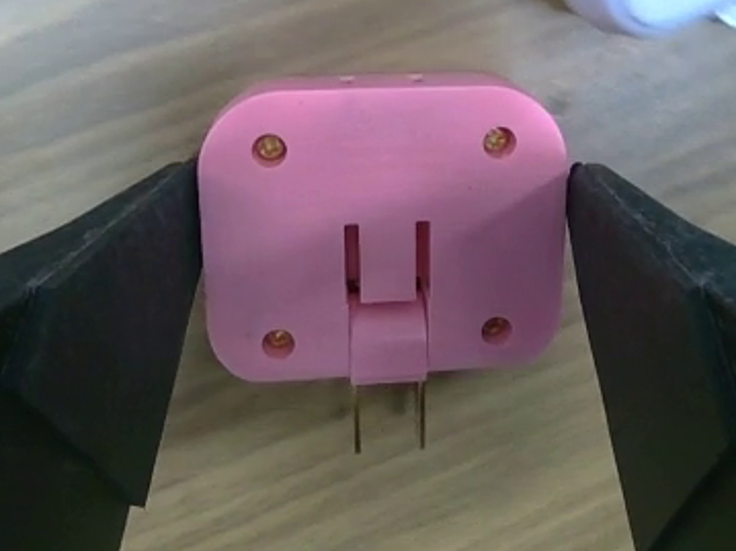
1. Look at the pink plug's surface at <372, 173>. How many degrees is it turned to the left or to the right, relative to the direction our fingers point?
Right by 6°
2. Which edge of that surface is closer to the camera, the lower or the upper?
Upper
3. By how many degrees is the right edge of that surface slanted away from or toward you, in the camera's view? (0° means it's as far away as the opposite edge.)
Away by 2°
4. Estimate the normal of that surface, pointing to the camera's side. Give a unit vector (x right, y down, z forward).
[0.03, 0.45, -0.89]
